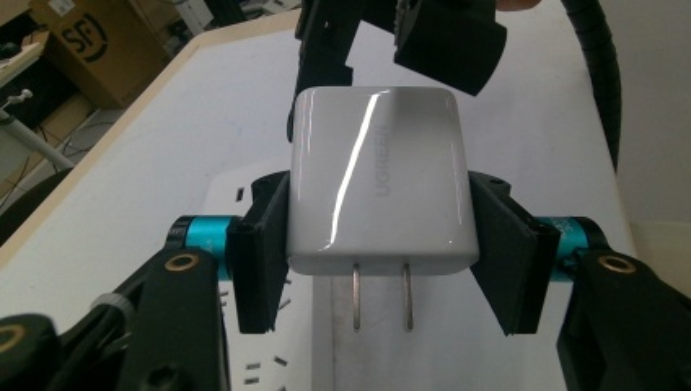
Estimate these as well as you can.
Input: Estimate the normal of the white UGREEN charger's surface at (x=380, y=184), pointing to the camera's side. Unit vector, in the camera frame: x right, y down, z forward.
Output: x=0.01, y=-0.39, z=-0.92
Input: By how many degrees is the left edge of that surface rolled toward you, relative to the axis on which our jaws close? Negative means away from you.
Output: 1
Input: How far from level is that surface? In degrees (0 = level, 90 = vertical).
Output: 25 degrees
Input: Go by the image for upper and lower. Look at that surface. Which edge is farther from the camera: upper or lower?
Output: upper
